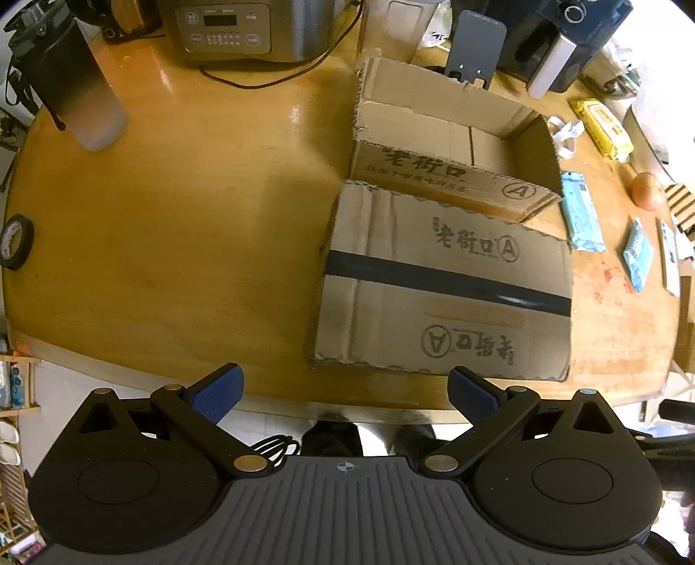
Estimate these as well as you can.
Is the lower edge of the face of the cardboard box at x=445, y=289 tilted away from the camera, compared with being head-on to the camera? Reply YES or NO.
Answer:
NO
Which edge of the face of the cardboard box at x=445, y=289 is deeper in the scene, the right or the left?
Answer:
right
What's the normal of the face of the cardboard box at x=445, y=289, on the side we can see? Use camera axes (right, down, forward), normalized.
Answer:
x=0.17, y=-0.18, z=-0.97
